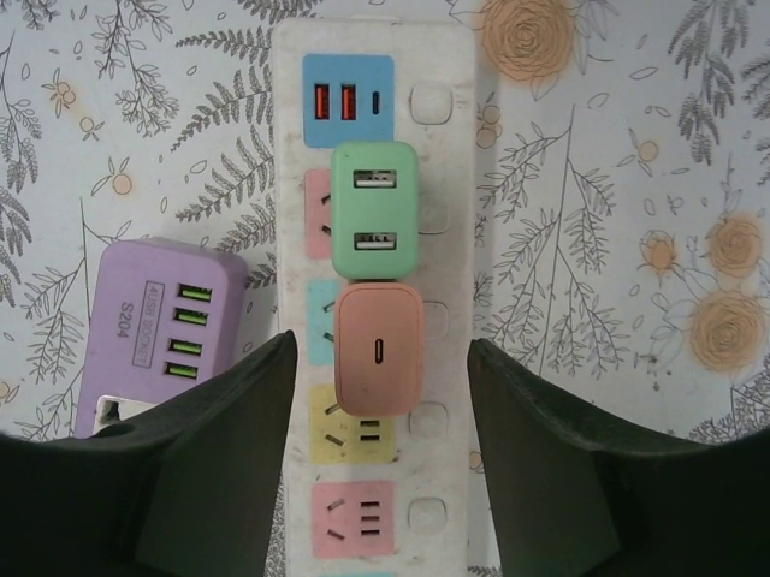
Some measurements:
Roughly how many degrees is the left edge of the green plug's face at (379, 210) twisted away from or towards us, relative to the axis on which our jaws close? 3° towards
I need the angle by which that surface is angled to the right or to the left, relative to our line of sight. 2° right
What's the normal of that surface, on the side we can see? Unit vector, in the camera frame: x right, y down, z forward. (0.04, 0.14, -0.99)
